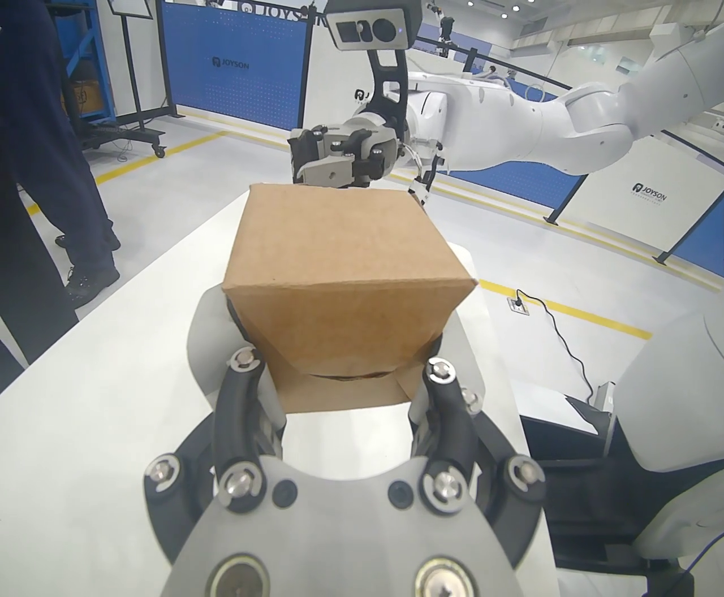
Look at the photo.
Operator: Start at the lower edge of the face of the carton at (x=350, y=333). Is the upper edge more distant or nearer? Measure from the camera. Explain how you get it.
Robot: Normal (right, down, forward): [0.16, 0.65, -0.75]
Result: nearer
